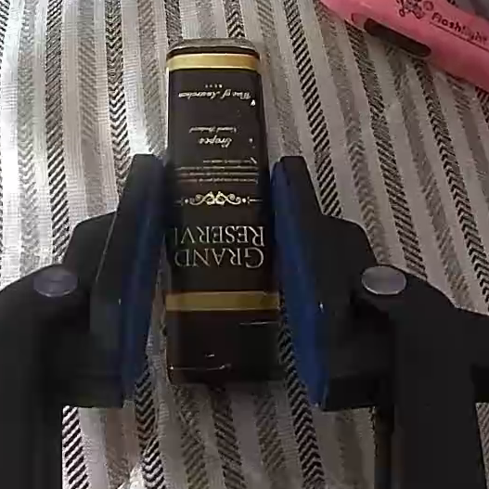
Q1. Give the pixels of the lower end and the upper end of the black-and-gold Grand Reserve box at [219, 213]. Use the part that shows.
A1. [223, 385] and [216, 39]

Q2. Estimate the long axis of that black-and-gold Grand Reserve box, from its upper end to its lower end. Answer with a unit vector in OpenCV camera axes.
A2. [0.03, 0.99, -0.15]

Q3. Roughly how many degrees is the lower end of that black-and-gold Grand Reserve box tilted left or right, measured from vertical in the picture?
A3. 1° right.

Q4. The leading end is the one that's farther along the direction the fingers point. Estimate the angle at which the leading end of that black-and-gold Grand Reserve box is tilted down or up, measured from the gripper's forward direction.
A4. 44° up.

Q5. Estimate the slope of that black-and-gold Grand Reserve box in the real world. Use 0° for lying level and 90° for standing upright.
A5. 2°.

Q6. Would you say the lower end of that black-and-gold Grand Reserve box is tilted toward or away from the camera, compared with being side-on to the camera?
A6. Toward.

